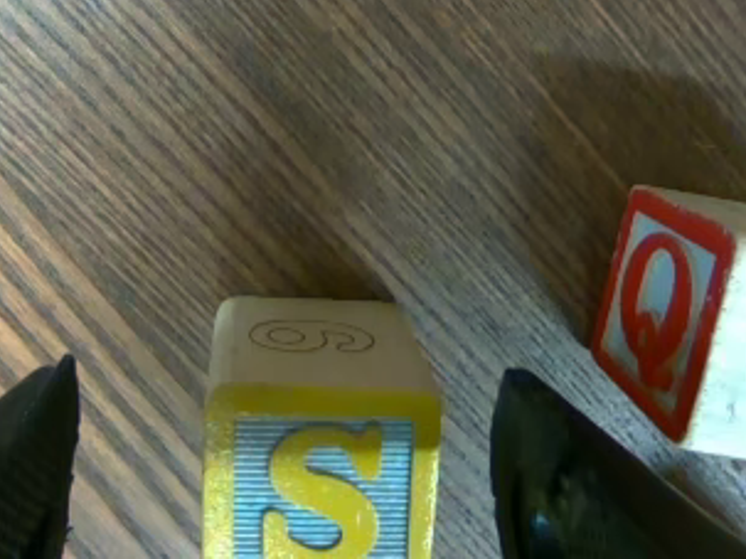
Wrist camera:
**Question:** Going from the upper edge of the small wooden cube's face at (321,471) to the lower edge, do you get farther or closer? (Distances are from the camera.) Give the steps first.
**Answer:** Normal (right, down, forward): [0.12, 0.31, -0.94]
Result: farther

